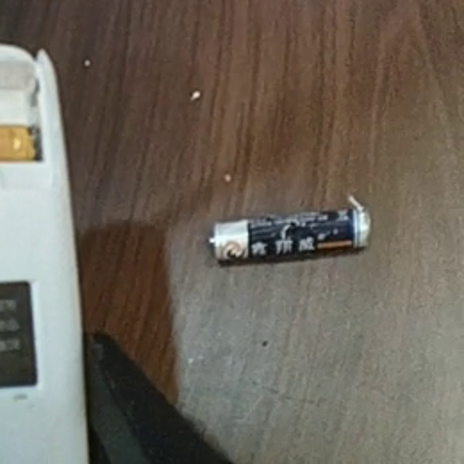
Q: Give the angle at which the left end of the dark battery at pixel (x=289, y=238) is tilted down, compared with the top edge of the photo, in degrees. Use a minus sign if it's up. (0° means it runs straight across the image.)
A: 6
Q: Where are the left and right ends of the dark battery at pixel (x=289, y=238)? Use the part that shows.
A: (x=208, y=245) and (x=371, y=228)
